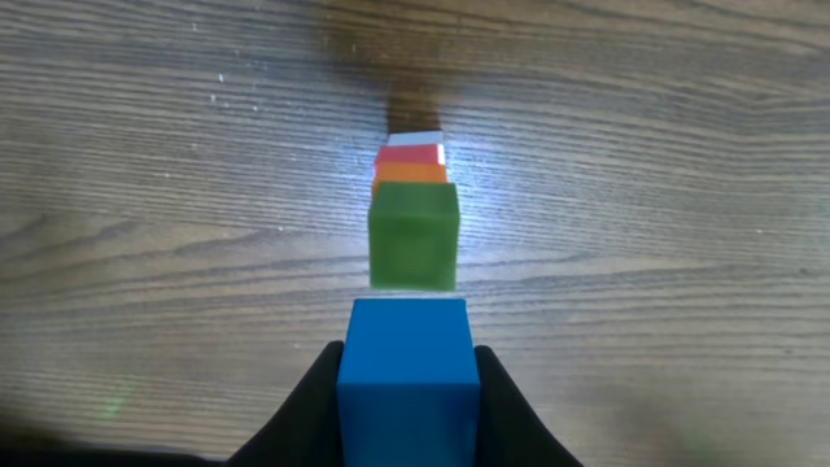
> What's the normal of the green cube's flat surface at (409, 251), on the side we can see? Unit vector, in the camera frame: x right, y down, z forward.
(-0.04, 0.39, -0.92)
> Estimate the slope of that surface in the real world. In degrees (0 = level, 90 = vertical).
3°
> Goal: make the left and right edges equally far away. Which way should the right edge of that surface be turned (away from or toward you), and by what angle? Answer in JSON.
{"turn": "away", "degrees": 3}
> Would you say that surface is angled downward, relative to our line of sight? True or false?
true
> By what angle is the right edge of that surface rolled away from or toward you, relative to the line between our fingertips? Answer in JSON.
{"direction": "toward", "degrees": 2}
